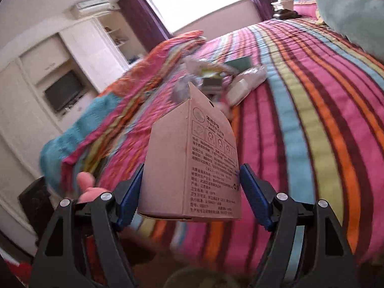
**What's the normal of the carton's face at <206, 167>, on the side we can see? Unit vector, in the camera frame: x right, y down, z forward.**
(0.72, -0.31, -0.62)

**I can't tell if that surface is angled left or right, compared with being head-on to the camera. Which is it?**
right

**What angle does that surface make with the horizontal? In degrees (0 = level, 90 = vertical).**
78°

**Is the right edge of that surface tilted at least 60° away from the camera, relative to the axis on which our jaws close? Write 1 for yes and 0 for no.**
0

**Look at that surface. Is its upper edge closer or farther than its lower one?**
farther

